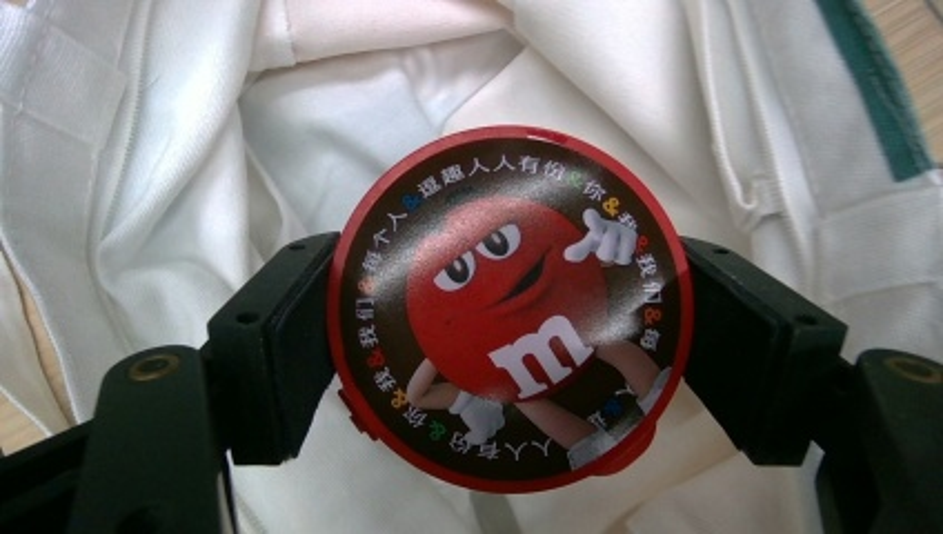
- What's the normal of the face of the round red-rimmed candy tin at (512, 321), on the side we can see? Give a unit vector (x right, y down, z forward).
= x=-0.01, y=-0.07, z=-1.00
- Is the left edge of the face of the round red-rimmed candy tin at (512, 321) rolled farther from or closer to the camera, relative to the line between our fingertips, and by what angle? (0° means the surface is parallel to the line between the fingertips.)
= 0°
